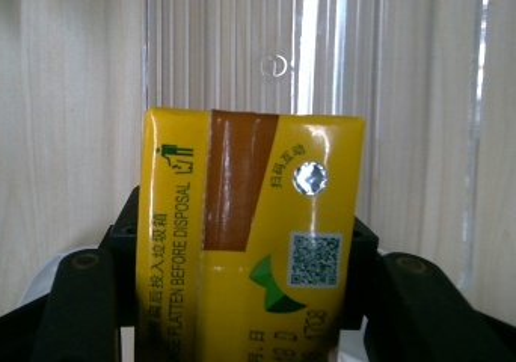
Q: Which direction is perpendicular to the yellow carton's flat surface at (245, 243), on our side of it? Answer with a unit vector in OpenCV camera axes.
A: [0.16, 0.11, -0.98]
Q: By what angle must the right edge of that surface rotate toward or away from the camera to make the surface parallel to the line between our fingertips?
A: Turn it 2 degrees away from the camera.
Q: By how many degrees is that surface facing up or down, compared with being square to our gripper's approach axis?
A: 11 degrees up.
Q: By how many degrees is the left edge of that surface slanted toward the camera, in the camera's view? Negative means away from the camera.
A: 7
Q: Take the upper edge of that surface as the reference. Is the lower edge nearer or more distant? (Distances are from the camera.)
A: More distant.
